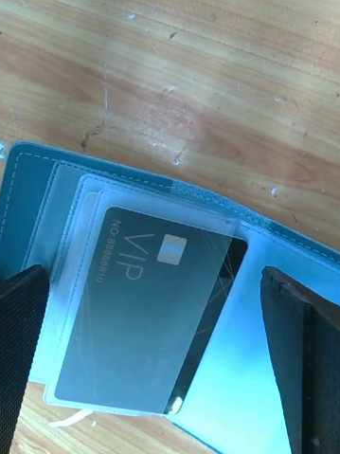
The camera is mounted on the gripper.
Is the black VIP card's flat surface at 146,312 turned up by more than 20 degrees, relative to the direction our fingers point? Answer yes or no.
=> yes
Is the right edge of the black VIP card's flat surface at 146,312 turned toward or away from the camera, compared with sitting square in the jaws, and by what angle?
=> 7 degrees away
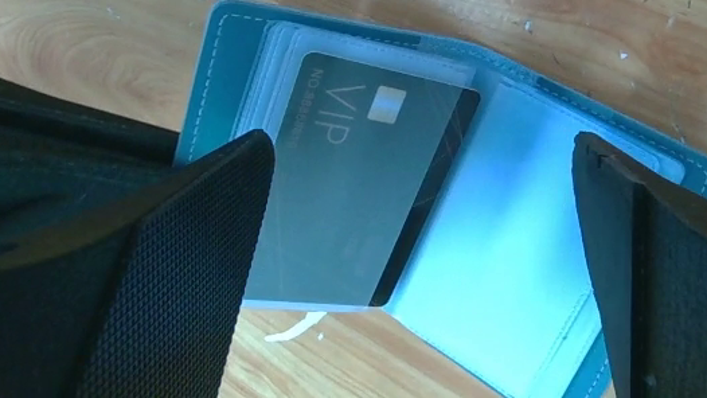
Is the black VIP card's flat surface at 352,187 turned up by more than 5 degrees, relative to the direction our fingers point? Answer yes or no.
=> yes
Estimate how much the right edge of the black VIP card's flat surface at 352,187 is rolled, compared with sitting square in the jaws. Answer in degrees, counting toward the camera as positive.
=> -25
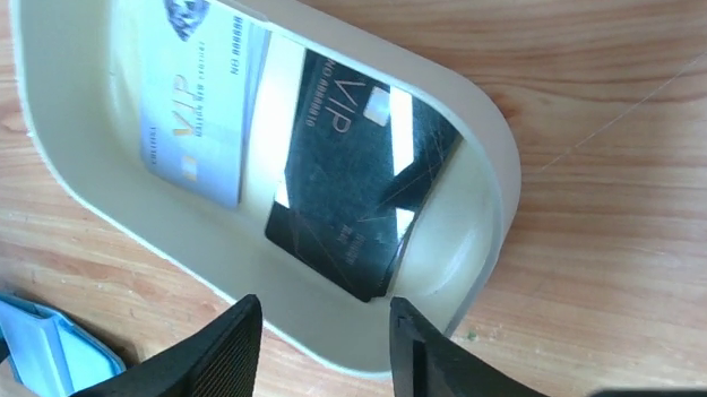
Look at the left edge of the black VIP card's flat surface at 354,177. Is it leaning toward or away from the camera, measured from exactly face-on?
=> away
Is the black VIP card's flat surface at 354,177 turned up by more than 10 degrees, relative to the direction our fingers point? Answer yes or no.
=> yes
